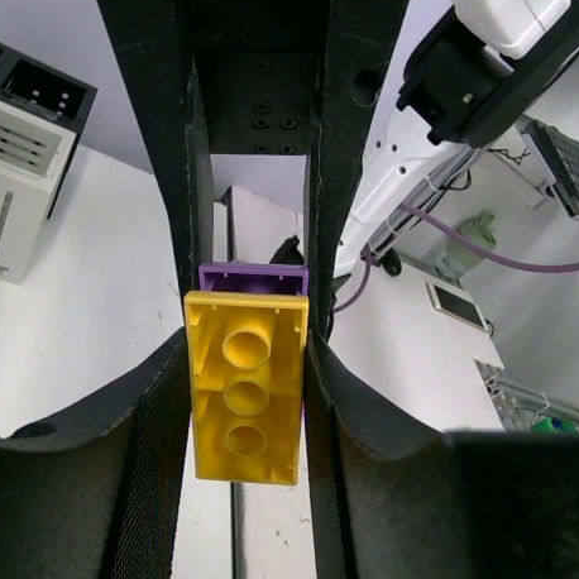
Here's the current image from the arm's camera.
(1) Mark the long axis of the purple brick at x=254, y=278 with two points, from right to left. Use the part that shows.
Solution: x=308, y=281 and x=199, y=276
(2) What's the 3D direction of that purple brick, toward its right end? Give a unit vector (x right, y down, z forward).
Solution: (1.00, 0.05, -0.04)
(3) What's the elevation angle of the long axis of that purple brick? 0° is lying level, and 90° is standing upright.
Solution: 32 degrees.
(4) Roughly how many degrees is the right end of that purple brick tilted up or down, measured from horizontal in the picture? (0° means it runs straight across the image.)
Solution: 3 degrees down.
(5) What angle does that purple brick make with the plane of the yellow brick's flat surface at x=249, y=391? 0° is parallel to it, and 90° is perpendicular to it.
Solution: 2 degrees.
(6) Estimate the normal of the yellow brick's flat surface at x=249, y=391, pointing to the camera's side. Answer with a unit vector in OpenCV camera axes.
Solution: (-0.01, 0.36, -0.93)
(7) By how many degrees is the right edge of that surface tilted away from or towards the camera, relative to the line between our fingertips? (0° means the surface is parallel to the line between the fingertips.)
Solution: 2 degrees towards.
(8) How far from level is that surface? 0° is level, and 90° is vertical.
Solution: 73 degrees.
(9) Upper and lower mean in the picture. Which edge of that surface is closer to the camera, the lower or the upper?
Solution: Upper.
